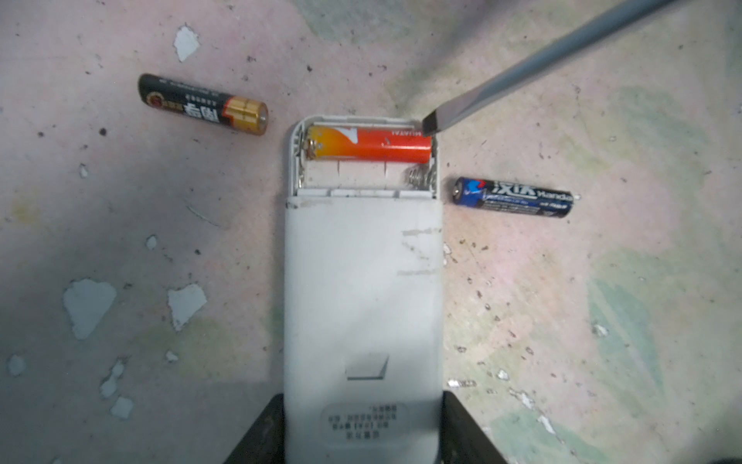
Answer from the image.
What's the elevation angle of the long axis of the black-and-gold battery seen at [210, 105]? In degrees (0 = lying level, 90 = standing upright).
0°
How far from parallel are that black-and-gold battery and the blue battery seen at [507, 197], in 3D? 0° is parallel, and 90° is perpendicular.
8°
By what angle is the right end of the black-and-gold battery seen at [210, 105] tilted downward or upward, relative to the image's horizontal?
15° downward
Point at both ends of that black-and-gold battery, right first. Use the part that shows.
[267, 121] and [138, 86]
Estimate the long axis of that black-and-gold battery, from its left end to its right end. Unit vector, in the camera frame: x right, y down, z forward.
(0.97, 0.25, 0.05)
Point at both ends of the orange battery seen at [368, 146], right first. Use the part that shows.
[431, 149] and [305, 142]
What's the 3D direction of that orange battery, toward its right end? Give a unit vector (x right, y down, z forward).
(1.00, 0.04, 0.07)
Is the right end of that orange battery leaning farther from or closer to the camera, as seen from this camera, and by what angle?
3° farther from the camera
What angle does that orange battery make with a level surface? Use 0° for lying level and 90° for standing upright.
0°
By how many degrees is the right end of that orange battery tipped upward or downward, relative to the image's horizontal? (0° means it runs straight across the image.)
3° downward
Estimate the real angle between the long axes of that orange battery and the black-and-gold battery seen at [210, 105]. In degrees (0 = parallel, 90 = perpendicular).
12°
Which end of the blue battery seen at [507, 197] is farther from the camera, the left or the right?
the right end
